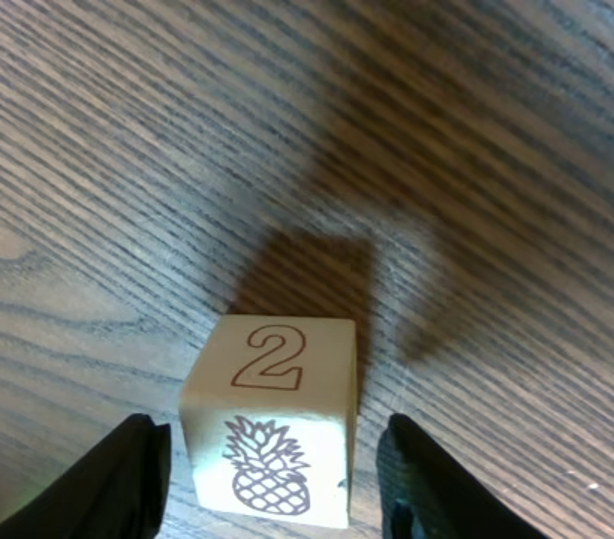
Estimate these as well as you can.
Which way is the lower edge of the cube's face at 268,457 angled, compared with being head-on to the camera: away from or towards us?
away

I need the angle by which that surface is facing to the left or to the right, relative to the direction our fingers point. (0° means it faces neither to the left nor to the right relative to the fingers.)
12° left

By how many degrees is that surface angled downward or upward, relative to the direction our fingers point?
1° up

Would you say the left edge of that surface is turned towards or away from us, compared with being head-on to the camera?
away

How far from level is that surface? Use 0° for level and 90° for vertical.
2°

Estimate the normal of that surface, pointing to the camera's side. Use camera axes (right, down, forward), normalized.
[-0.12, 0.42, -0.90]

